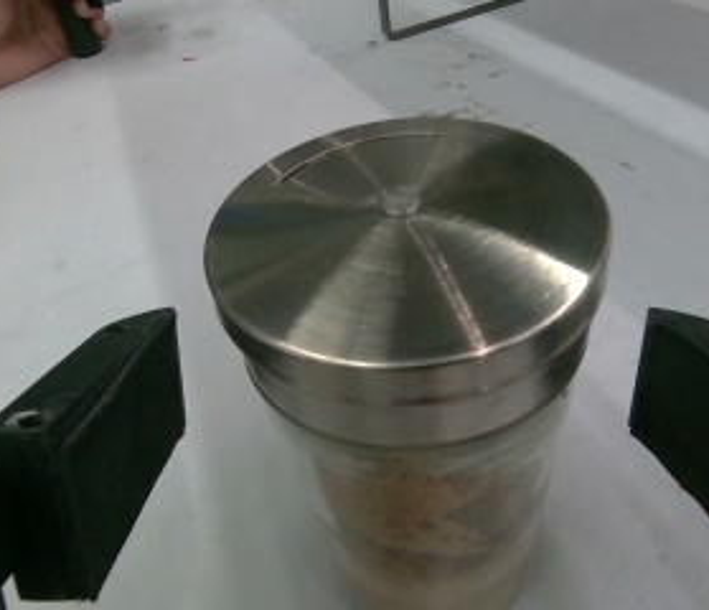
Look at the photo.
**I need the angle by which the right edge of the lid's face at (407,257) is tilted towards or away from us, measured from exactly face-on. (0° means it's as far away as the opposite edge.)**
6 degrees towards

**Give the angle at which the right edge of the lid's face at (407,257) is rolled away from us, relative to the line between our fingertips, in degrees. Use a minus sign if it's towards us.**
-8

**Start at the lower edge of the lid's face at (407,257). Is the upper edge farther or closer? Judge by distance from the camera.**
Farther

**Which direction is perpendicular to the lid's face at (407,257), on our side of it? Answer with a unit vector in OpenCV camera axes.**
[-0.14, -0.68, -0.72]

